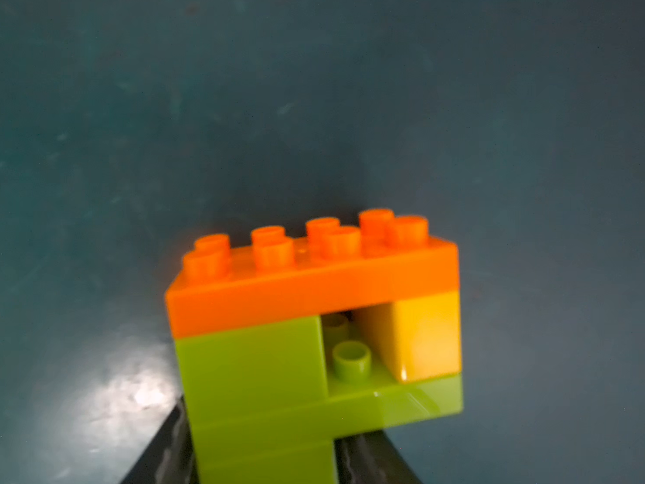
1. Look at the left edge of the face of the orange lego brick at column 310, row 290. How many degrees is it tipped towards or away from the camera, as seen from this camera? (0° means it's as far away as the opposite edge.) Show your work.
Normal (right, down, forward): [0.28, 0.15, -0.95]
Result: towards the camera by 15°
